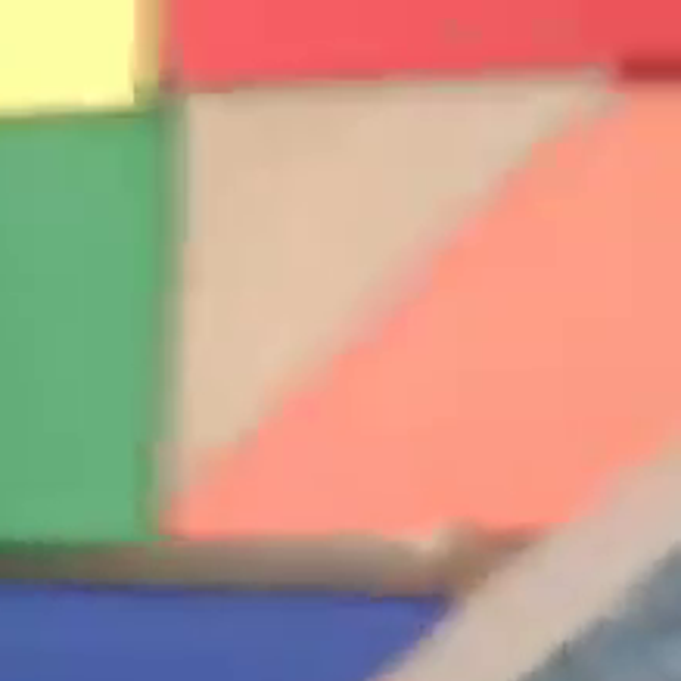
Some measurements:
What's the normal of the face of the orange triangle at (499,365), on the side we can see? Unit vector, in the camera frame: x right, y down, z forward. (0.35, 0.14, -0.93)
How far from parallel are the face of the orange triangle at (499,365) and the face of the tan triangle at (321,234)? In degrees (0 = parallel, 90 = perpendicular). 1°.
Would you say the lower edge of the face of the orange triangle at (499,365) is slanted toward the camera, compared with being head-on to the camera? No.
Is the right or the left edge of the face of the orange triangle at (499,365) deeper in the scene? Right.
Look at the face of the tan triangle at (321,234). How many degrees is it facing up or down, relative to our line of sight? Down by 6°.
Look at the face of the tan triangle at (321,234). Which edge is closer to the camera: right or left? Left.
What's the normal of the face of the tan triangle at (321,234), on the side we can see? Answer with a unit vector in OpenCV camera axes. (0.35, 0.17, -0.92)
